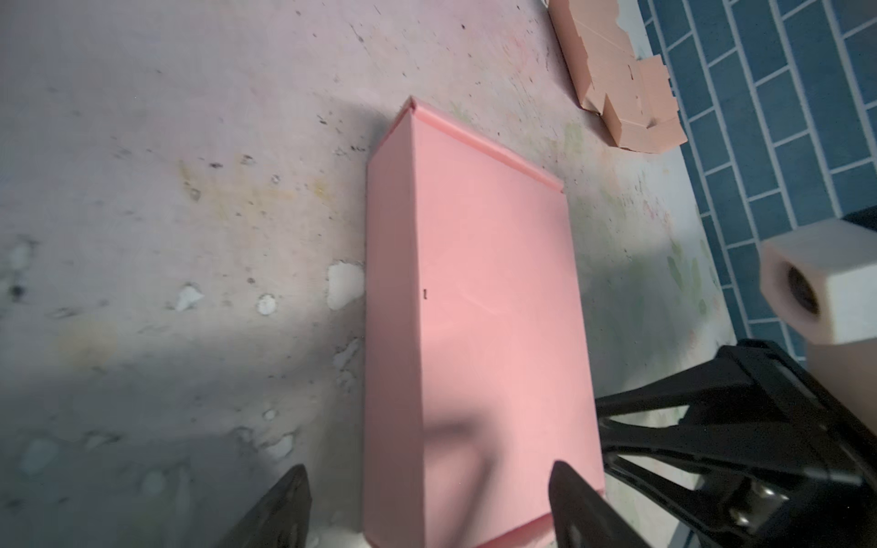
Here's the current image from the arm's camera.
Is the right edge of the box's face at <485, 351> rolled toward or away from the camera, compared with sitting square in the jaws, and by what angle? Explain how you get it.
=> Normal (right, down, forward): (0.59, -0.26, -0.76)
Line between the fingertips: (1.00, 0.00, 0.05)
Result: Away by 34°
